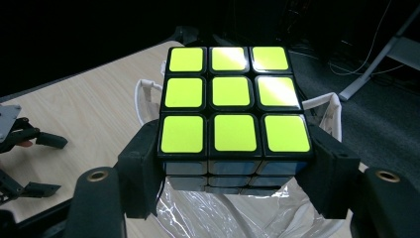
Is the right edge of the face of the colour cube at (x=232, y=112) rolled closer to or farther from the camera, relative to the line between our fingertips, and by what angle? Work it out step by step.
Normal (right, down, forward): x=0.00, y=-0.46, z=-0.89
Line between the fingertips: x=1.00, y=0.01, z=0.01
Result: 0 degrees
